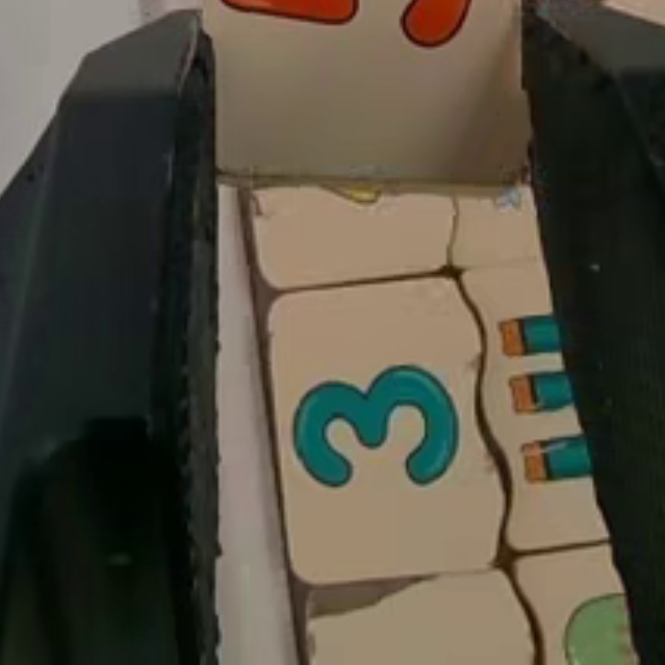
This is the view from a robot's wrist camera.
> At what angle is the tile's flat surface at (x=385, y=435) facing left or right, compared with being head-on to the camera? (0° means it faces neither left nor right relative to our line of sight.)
Right by 3°.
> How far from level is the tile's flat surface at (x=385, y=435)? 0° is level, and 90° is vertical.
2°.
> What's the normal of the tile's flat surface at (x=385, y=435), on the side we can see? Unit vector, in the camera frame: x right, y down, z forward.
[0.02, -0.05, -1.00]
